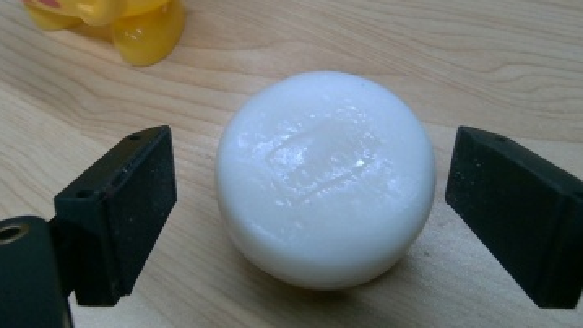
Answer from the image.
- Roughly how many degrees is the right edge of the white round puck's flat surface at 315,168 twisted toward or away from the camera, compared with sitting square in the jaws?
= 4° toward.
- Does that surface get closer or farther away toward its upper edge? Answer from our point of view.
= Farther away.
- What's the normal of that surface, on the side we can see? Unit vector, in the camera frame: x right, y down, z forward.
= [-0.04, -0.38, -0.92]
